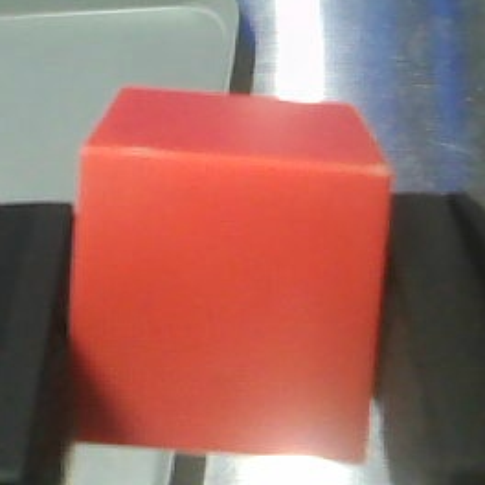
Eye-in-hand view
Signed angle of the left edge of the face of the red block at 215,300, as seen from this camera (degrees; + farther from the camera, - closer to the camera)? -1
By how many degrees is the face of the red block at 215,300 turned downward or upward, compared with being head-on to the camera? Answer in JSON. {"direction": "down", "degrees": 25}
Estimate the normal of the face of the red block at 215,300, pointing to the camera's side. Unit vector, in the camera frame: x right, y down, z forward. x=0.04, y=0.38, z=-0.93
